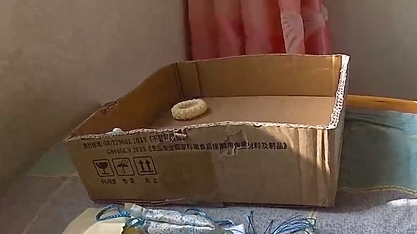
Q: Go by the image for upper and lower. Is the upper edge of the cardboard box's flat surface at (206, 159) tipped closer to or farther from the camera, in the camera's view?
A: closer
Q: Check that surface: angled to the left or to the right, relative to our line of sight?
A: left
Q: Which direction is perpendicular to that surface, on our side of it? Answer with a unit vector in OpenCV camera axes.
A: (-0.33, 0.42, -0.85)
